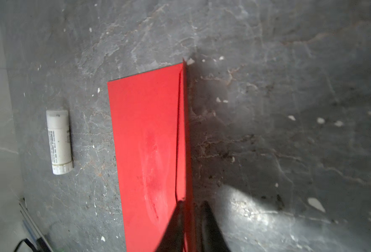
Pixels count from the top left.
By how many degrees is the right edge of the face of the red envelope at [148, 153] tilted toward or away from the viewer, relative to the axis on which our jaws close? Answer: toward by 31°
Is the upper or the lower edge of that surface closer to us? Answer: upper
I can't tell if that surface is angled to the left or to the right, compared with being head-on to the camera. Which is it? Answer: left
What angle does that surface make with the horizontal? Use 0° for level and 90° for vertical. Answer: 1°
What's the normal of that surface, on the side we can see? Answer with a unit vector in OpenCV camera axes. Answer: [-0.55, 0.12, -0.83]
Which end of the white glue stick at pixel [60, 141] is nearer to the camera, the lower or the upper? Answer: upper
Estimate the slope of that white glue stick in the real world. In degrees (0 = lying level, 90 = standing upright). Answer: 2°
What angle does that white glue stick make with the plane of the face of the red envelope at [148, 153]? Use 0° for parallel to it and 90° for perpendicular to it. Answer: 2°
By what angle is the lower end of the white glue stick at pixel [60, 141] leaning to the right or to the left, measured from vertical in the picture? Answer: right by 3°
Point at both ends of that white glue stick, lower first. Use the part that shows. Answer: [61, 174] and [58, 109]
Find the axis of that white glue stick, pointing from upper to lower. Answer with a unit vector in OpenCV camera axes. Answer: [-0.08, 0.99, 0.15]
